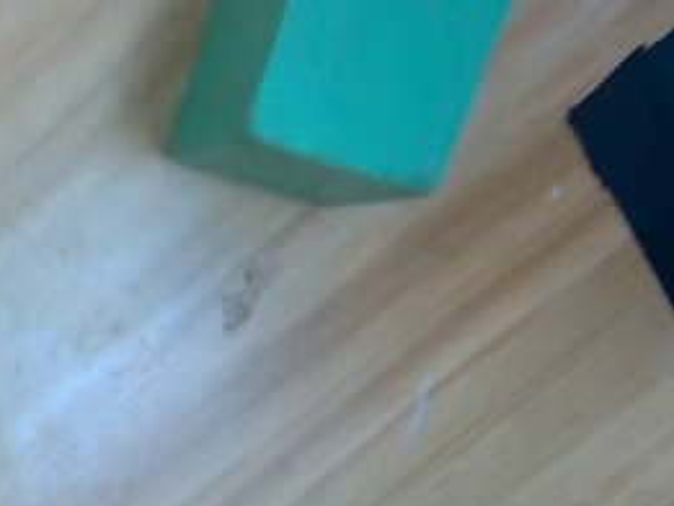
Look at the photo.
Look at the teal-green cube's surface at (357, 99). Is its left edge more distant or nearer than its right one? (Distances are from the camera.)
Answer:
Nearer
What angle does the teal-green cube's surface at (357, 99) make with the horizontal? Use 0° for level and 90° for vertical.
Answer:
0°
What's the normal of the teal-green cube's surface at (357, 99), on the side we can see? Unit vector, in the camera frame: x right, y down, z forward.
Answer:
(0.47, 0.02, -0.88)
